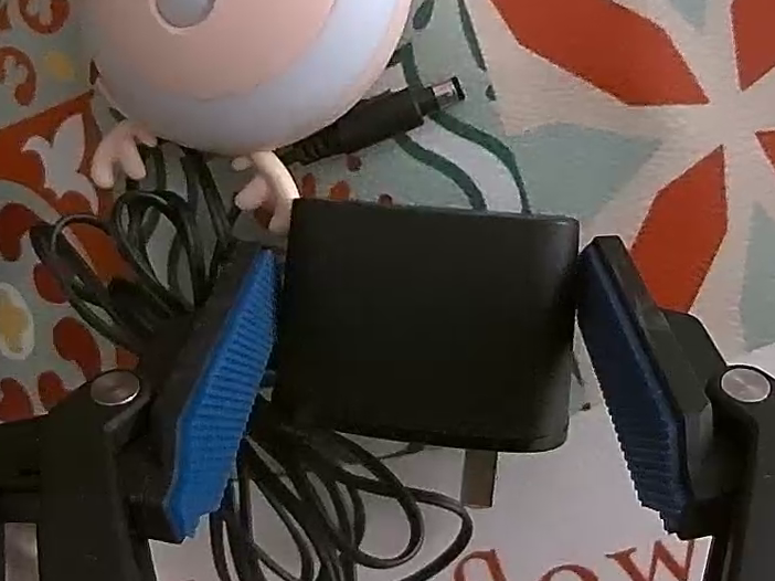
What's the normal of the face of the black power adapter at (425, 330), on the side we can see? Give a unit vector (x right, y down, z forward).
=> (-0.16, 0.07, -0.98)
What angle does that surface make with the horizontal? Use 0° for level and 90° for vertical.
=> 7°.
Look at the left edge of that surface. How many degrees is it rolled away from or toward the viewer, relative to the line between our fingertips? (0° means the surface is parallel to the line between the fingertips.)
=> Away by 6°.
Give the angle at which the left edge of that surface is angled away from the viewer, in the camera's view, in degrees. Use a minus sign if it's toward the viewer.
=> 6
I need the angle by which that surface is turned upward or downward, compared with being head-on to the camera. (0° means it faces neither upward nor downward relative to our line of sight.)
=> Down by 7°.
